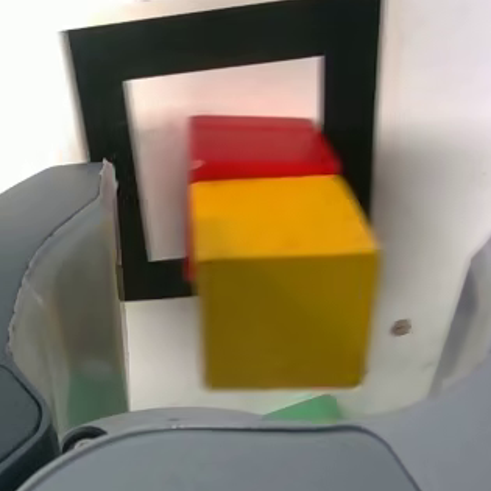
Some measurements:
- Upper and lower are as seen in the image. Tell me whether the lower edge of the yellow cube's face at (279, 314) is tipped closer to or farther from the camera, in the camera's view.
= Farther
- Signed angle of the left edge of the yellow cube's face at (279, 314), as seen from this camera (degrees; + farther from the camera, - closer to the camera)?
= -10
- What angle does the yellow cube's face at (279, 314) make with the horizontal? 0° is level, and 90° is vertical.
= 4 degrees
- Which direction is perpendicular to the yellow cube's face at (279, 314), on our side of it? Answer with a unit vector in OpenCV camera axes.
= (0.11, 0.45, -0.89)
